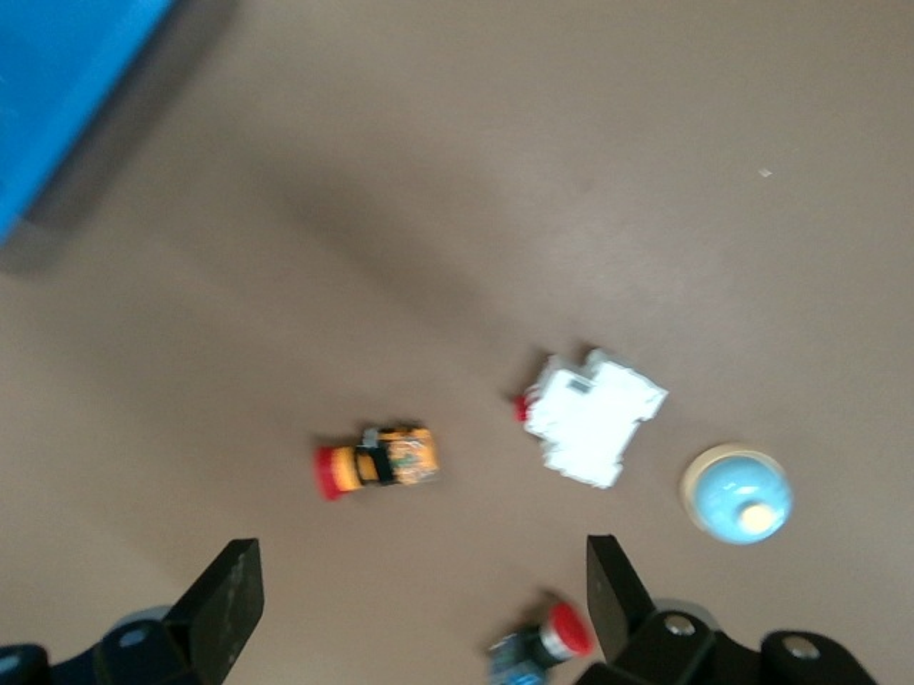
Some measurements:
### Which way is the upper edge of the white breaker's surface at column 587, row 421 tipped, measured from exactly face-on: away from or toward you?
toward

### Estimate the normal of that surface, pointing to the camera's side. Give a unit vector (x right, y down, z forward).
(-0.06, 0.24, -0.97)

